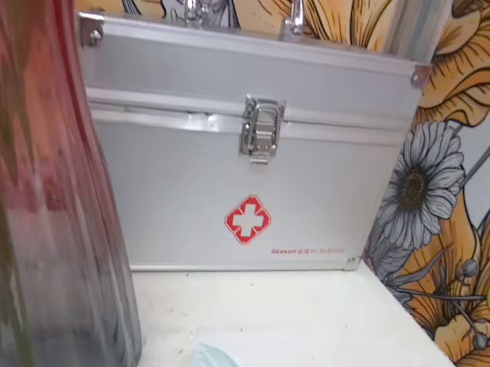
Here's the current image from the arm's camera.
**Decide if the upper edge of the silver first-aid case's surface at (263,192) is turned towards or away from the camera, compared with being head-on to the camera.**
Towards

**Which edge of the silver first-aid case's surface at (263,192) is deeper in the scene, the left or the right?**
Right

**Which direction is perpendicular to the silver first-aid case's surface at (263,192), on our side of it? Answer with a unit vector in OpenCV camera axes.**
x=0.30, y=0.32, z=-0.90

